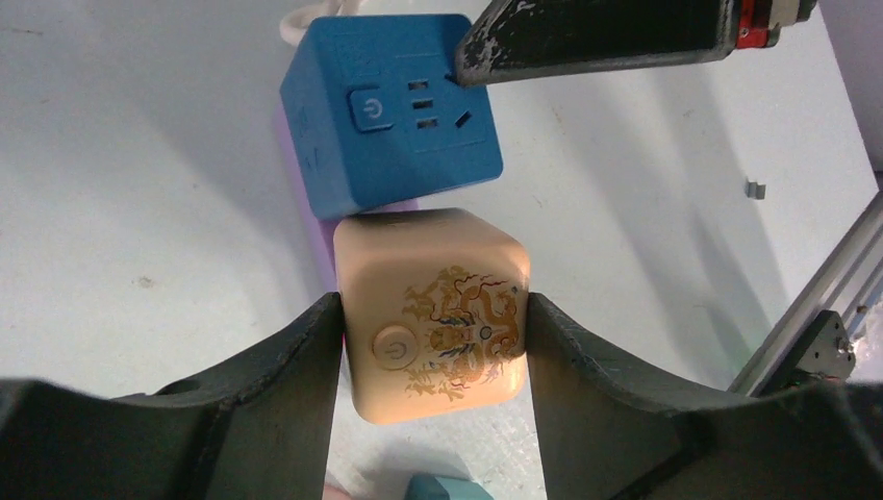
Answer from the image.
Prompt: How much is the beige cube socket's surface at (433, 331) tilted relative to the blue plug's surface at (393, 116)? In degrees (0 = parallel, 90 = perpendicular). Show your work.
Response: Normal (right, down, forward): [0.24, 0.05, -0.97]
Other normal: [0.36, -0.02, -0.93]
Result: 8 degrees

